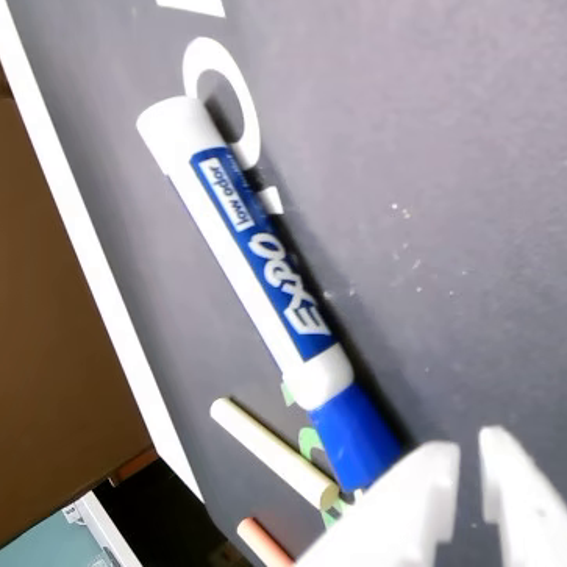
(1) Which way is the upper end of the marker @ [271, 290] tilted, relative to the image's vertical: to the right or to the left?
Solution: left
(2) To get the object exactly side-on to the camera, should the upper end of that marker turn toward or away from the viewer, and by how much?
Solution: turn it 7 degrees toward the viewer
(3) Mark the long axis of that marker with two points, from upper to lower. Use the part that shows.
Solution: [164, 101] and [377, 479]
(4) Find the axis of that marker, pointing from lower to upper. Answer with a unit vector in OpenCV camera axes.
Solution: (-0.49, -0.87, 0.10)
